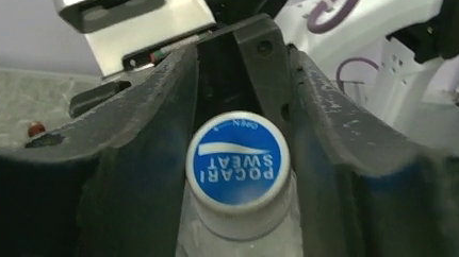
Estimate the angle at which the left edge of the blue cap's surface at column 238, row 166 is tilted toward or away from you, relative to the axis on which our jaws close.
Toward by 2 degrees.
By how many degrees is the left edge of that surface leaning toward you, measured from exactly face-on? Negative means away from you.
-1
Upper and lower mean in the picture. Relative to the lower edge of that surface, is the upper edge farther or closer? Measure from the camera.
Farther.
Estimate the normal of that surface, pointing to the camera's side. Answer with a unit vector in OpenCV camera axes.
x=-0.03, y=-0.33, z=-0.94
